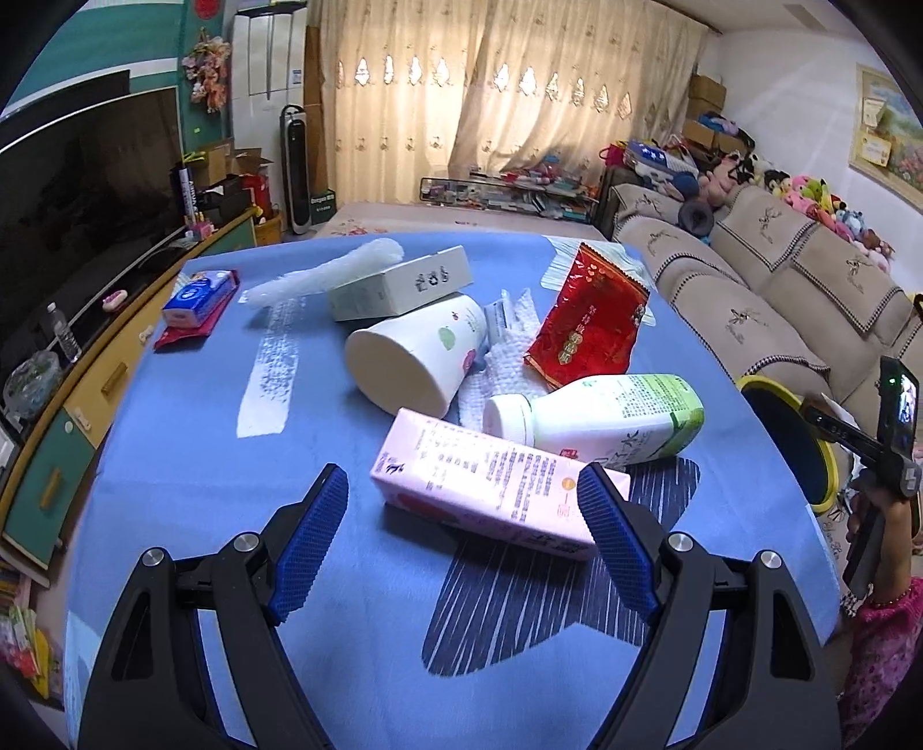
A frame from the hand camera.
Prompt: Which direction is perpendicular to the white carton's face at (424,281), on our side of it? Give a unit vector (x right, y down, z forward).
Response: [0.60, 0.07, -0.80]

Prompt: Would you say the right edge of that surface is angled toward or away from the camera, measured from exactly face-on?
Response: Away

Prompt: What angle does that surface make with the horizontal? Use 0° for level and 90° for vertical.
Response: 57°

